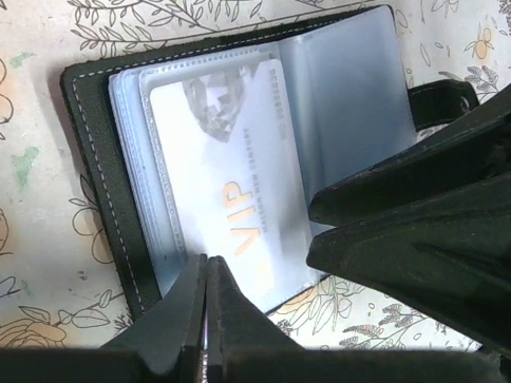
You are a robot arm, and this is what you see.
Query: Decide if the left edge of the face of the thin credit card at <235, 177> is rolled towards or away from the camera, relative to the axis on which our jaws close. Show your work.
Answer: Normal (right, down, forward): [0.61, 0.04, -0.79]
Line between the fingertips: [1.00, 0.00, 0.09]
Result: towards
